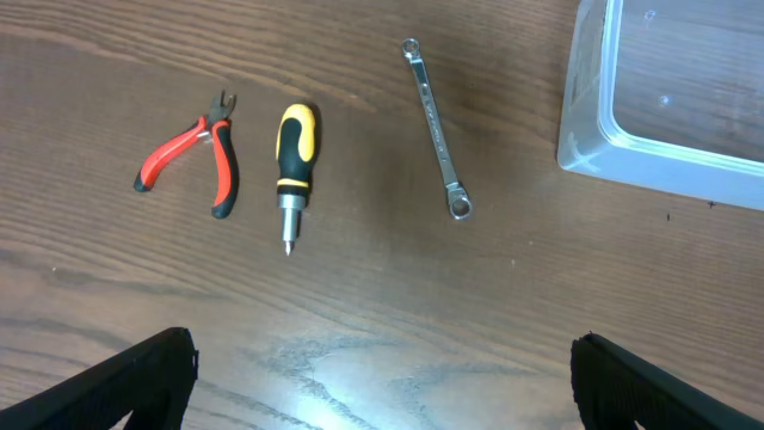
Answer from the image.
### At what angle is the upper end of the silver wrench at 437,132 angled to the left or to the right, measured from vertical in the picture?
left by 16°

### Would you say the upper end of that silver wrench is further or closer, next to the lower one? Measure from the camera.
further

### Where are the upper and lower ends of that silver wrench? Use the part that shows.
409,38 and 463,219

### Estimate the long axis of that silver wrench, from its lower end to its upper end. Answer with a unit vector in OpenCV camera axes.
x=-0.26, y=-0.96, z=0.10

